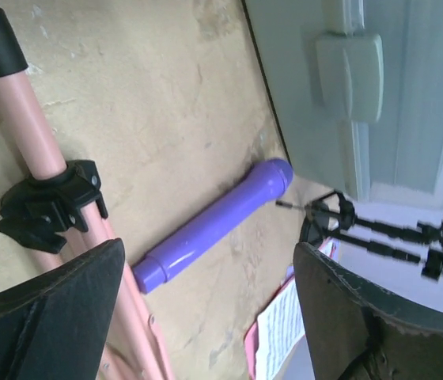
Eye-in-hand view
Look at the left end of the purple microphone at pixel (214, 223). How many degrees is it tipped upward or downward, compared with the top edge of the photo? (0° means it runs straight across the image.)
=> downward by 38 deg
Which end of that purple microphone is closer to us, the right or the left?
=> the left end
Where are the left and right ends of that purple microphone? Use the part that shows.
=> (135, 284) and (288, 164)
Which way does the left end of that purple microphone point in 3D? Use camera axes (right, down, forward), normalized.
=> [-0.65, 0.46, -0.61]
